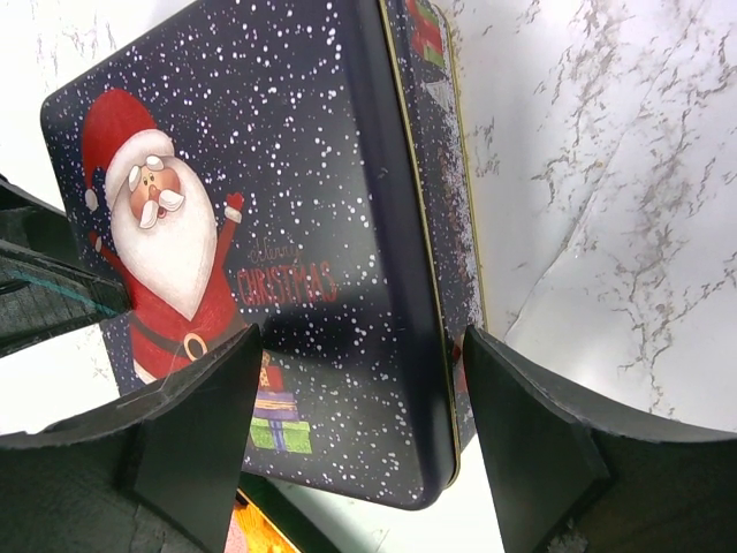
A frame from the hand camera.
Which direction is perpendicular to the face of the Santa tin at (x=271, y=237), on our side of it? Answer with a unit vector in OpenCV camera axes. (-0.51, 0.22, -0.83)
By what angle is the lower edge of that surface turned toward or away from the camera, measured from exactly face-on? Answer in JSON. {"direction": "away", "degrees": 12}
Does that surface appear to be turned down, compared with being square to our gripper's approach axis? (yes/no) No
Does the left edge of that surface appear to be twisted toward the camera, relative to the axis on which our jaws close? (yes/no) No
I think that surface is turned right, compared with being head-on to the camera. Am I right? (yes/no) No
